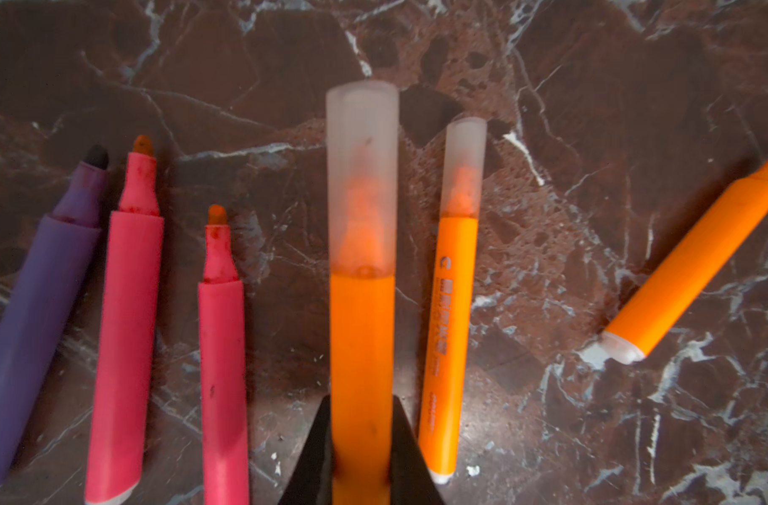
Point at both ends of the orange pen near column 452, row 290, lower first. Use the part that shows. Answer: column 435, row 482 and column 467, row 118
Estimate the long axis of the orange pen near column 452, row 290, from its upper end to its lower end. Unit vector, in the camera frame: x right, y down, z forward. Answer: [-0.09, 1.00, 0.01]
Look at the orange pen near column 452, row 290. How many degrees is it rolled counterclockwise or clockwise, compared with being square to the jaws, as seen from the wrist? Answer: 6 degrees clockwise
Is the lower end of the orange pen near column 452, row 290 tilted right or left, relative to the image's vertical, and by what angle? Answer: 5 degrees left
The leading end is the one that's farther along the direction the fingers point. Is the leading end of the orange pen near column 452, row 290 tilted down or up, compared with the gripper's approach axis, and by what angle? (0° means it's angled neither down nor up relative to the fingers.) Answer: 64 degrees up
